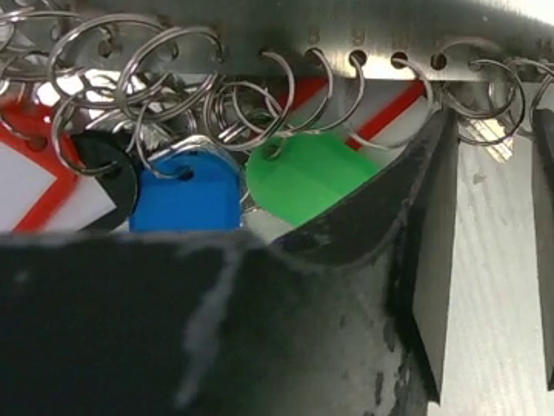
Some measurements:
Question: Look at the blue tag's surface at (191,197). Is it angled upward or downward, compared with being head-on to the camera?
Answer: Down

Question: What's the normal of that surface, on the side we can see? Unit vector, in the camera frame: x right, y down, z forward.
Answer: [-0.04, 0.18, -0.98]

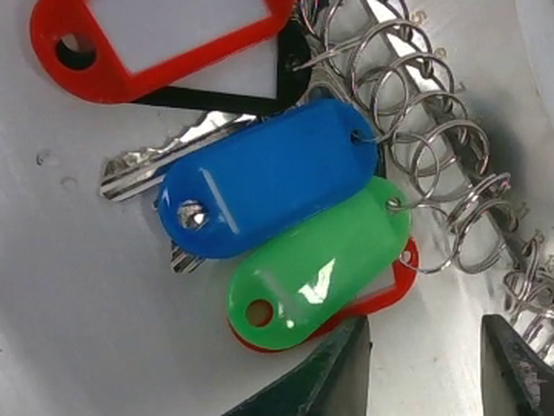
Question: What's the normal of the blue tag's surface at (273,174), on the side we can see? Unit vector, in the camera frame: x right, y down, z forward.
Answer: [0.26, -0.01, -0.97]

